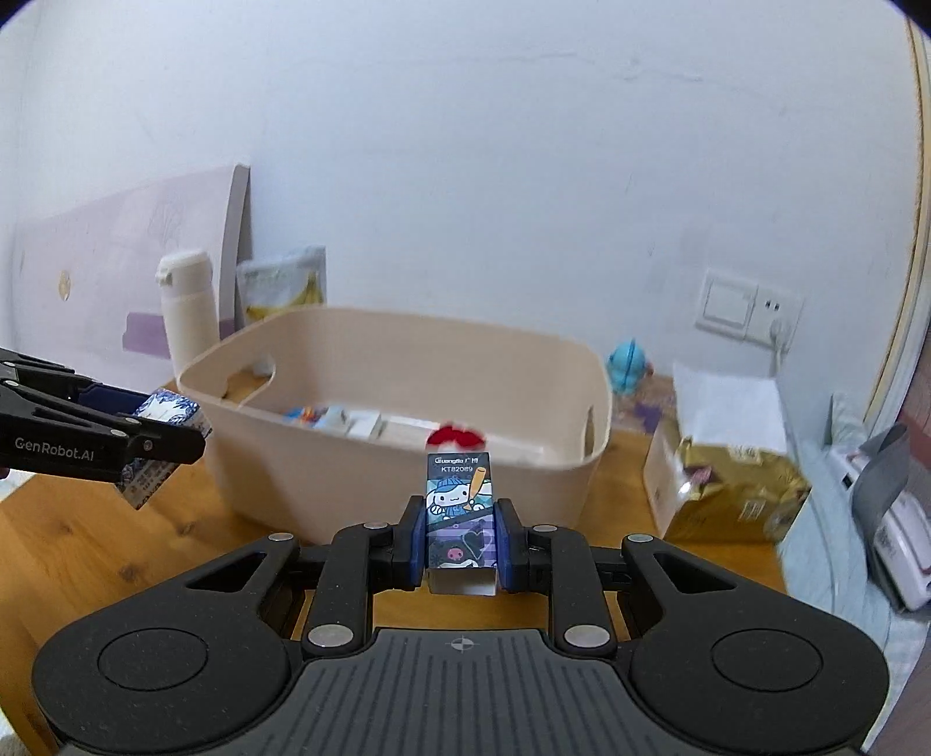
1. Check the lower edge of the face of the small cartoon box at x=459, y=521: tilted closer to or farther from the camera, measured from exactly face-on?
Closer.
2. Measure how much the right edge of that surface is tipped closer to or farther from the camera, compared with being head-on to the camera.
Closer by 2 degrees.
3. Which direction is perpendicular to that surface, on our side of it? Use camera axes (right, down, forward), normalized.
[-0.02, -0.79, -0.61]
